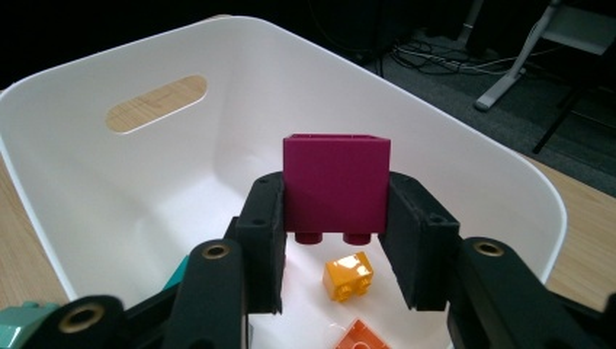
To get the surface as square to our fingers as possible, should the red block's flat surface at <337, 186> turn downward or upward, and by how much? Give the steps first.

Normal (right, down, forward): x=-0.04, y=0.17, z=-0.98
Fingers: x=-0.01, y=-0.31, z=0.95
Result: turn it down by 8 degrees

